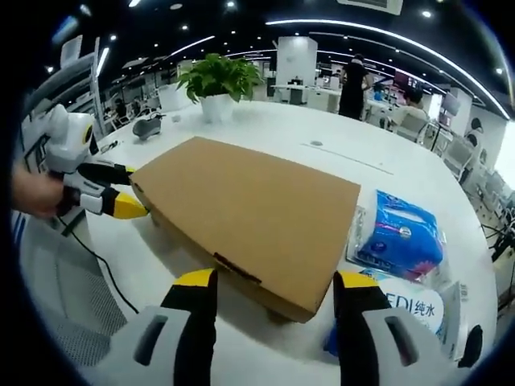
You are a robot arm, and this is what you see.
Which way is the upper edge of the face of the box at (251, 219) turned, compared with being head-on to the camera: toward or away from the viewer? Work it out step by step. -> Normal (right, down, forward): x=-0.04, y=-0.76, z=-0.64
Result: away
